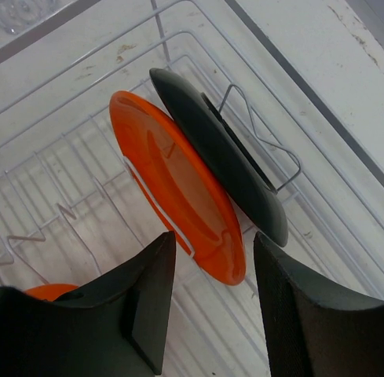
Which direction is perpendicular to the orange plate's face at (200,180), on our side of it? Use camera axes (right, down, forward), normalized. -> [-0.80, 0.51, -0.30]
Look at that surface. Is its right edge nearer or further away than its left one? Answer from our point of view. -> nearer
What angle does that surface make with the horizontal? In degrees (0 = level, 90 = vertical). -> 75°
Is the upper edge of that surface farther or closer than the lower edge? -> closer
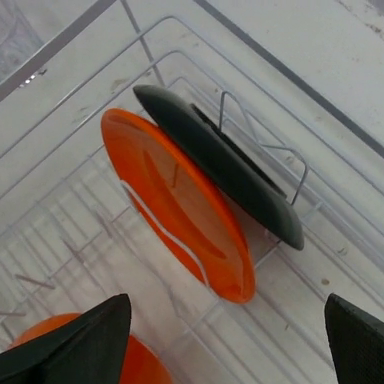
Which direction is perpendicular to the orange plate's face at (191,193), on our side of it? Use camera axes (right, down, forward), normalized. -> [-0.76, 0.56, -0.32]
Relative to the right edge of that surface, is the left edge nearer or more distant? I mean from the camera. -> more distant
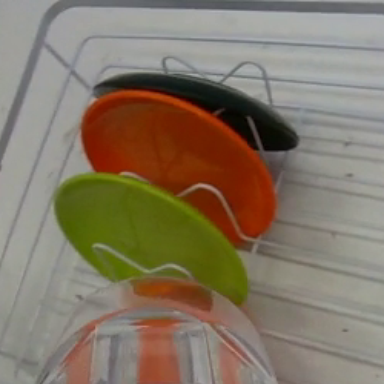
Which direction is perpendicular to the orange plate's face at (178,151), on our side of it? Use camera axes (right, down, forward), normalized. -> [-0.48, 0.67, -0.56]
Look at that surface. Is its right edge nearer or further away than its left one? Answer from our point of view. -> nearer
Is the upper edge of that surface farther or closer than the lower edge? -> closer
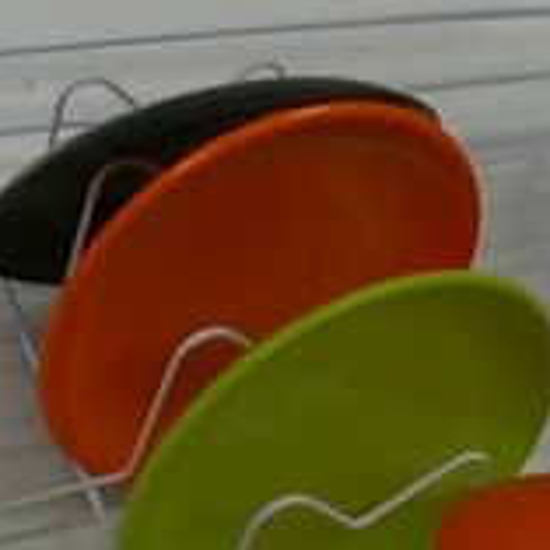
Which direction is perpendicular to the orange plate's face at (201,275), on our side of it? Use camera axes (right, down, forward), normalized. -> [0.48, 0.63, -0.62]
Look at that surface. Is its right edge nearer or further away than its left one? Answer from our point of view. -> further away
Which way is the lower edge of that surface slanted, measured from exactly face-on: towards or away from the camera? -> away
